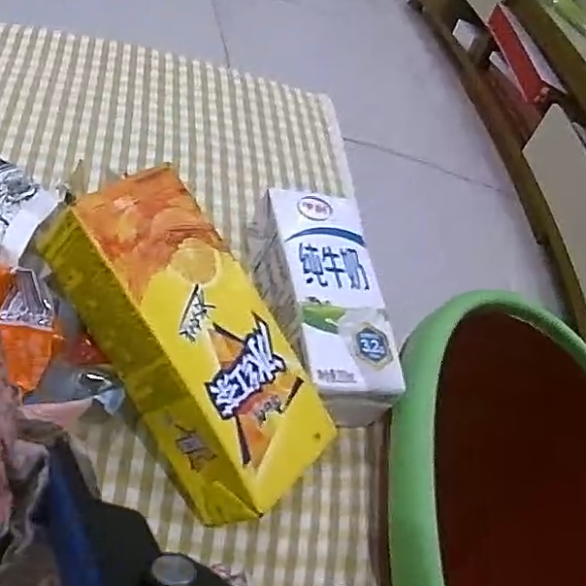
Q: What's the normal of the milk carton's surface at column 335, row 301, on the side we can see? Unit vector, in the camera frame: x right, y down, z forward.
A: [0.41, -0.57, -0.71]
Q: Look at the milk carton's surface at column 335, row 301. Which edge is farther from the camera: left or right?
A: the right edge
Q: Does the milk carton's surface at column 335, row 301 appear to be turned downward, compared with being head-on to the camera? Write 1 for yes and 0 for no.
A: 0
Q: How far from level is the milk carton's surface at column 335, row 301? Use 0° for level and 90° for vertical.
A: 1°
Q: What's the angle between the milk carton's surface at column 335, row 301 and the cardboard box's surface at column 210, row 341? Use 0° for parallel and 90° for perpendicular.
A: 17°
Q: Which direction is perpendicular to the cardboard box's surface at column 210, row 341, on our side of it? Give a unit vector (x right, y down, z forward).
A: [0.64, -0.38, -0.66]
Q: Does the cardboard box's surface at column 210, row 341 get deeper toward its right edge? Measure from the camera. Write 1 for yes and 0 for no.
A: 1
